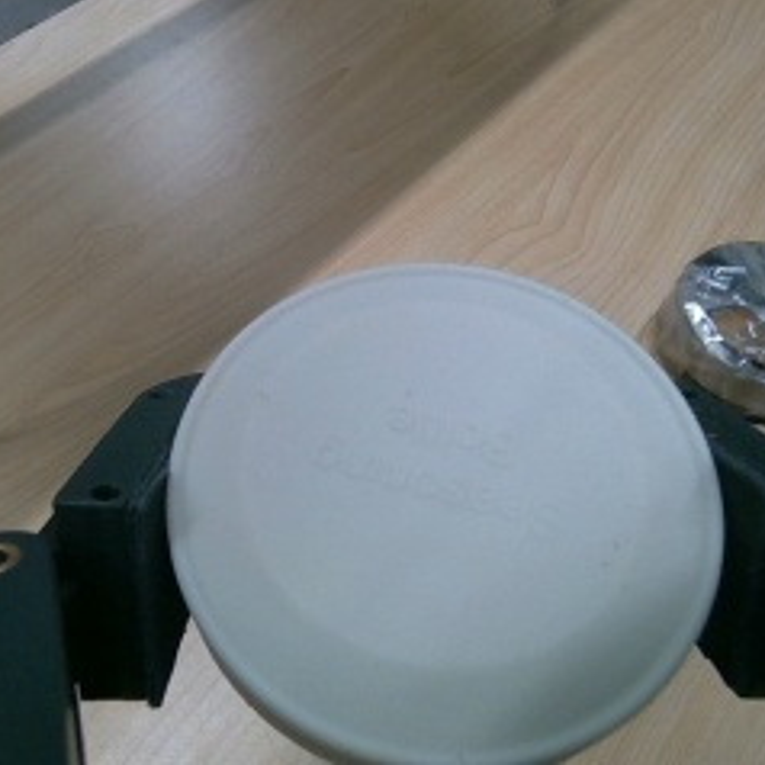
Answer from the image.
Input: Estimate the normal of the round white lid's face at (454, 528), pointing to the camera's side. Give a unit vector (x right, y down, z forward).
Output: [0.04, -0.48, -0.88]
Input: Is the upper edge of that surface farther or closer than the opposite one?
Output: Farther.
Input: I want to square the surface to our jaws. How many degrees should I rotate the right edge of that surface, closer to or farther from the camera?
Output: Turn it 1 degree farther from the camera.
